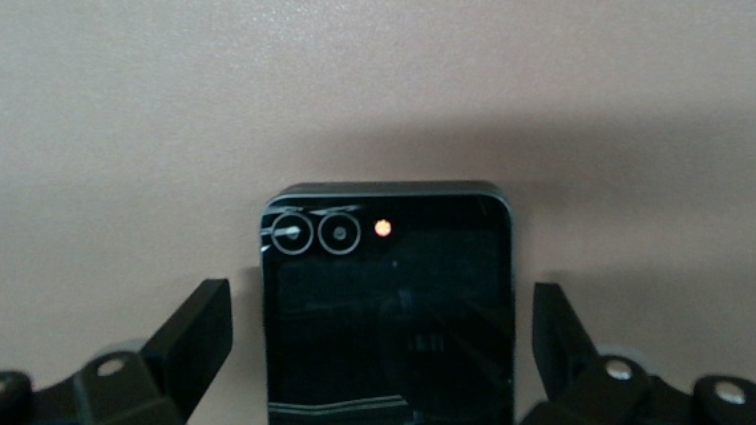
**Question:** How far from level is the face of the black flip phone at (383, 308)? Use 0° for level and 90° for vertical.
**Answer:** 2 deg

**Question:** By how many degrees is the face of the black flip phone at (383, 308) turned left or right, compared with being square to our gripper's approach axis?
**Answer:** Left by 1 deg

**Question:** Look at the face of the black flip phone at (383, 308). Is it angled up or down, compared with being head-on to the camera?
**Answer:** Down

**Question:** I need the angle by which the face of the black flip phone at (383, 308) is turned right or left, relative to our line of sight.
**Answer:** Left by 5 deg

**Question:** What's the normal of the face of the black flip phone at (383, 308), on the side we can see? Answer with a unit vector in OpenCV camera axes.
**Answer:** (-0.09, 0.23, -0.97)

